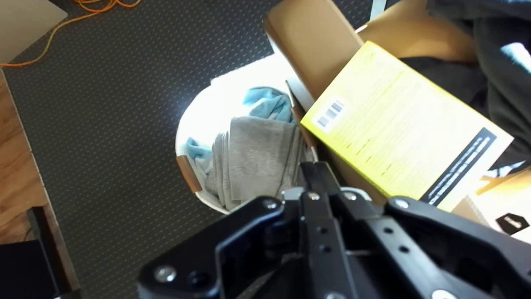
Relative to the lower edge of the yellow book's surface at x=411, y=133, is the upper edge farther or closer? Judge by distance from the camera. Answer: farther
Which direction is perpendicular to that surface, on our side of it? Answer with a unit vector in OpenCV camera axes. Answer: (-0.23, -0.12, -0.97)
